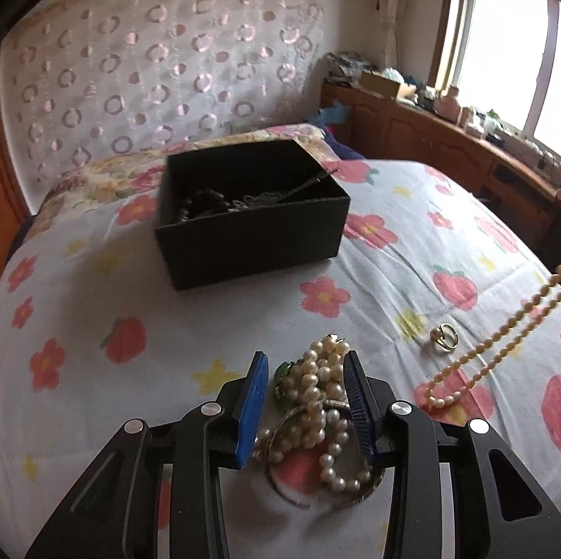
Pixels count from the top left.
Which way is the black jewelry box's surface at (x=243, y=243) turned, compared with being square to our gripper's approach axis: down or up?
Down
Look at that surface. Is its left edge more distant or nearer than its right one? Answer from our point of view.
Nearer
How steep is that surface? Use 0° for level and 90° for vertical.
90 degrees
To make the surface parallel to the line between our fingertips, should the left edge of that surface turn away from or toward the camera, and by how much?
Turn it 21 degrees away from the camera
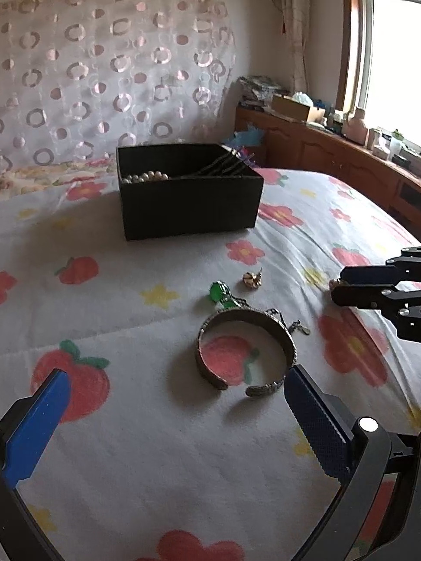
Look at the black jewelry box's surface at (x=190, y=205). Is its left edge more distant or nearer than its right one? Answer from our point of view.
Nearer
